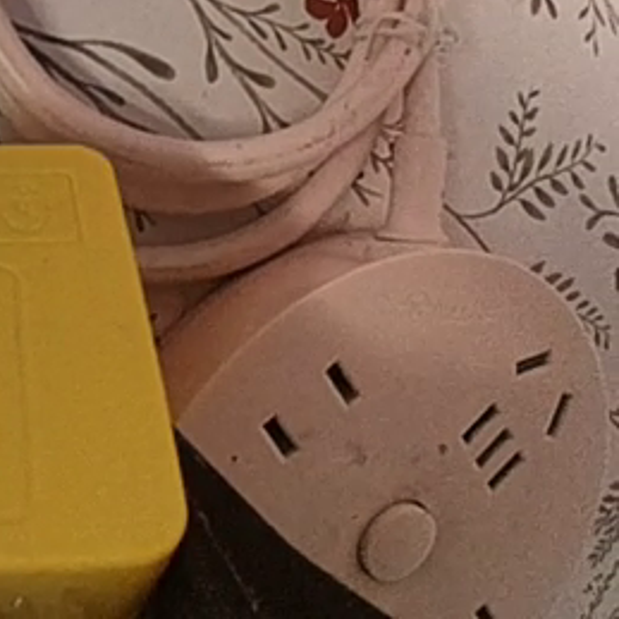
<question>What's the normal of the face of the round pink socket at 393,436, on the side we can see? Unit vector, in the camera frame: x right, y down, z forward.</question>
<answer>x=0.42, y=0.16, z=-0.89</answer>
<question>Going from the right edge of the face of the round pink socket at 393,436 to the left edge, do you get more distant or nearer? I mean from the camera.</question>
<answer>Nearer</answer>
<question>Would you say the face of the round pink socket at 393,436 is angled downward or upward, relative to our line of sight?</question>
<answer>Down</answer>
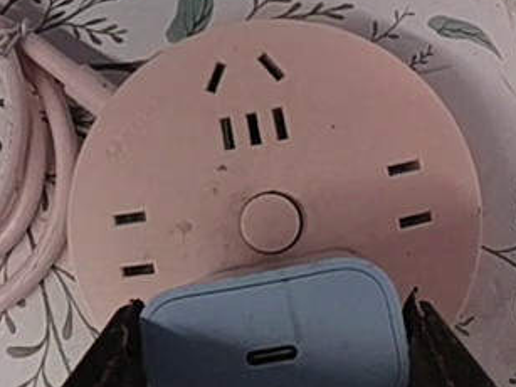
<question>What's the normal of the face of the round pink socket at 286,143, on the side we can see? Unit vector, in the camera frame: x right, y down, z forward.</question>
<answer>x=-0.06, y=-0.04, z=-1.00</answer>
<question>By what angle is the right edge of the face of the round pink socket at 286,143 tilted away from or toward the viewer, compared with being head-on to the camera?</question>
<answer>1° toward</answer>
